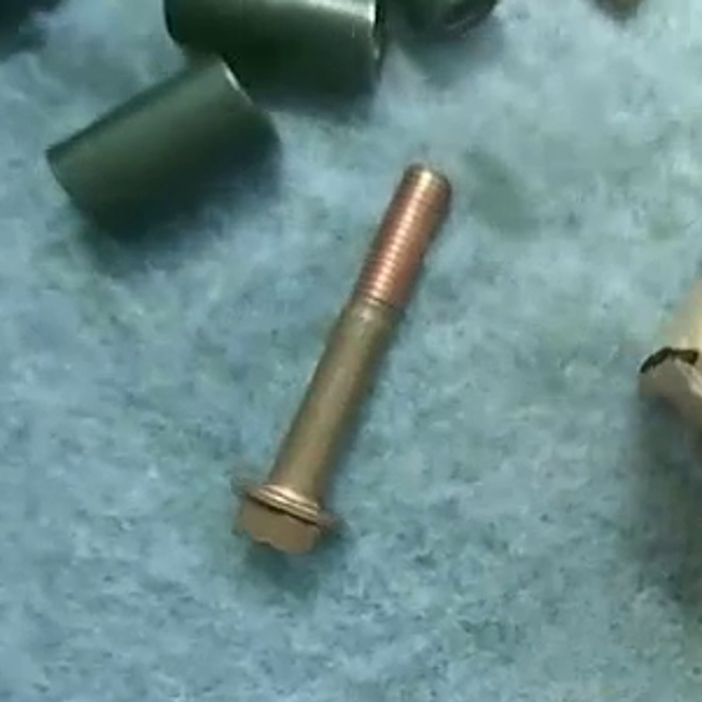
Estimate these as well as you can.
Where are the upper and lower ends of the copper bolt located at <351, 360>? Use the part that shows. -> <434, 171> and <269, 546>
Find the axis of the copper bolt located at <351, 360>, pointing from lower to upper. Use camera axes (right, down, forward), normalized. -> x=0.41, y=-0.90, z=0.11
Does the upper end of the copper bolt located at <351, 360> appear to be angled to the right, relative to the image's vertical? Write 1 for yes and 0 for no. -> 1
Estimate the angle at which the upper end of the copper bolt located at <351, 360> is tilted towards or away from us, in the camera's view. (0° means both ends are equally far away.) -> 6 degrees away.
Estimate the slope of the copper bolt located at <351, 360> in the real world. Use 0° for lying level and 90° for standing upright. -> 5 degrees.
